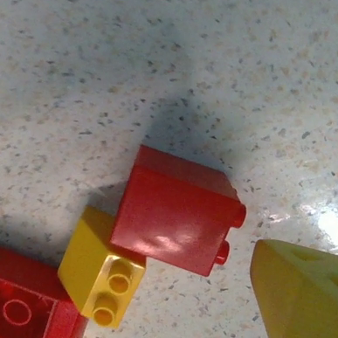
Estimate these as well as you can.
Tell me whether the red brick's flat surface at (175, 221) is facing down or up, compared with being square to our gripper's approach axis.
up
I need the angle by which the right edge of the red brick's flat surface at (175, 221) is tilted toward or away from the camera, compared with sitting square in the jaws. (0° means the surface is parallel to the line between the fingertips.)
toward by 7 deg
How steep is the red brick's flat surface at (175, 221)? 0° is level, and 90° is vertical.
3 deg
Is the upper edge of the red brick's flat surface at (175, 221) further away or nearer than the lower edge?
nearer
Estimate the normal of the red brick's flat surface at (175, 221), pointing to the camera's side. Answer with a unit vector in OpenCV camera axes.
x=0.03, y=0.25, z=-0.97
